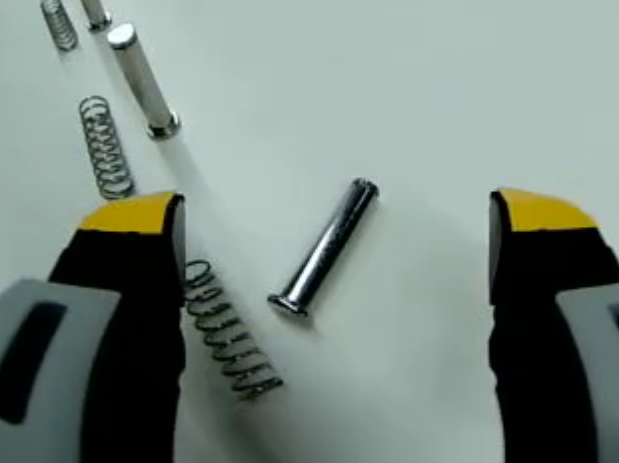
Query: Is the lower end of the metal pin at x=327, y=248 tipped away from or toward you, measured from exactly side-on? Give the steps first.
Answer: Ends: lower x=285, y=313; upper x=368, y=181
Axis, upper to lower (right, down, forward): x=-0.50, y=0.80, z=-0.32
Result: Toward.
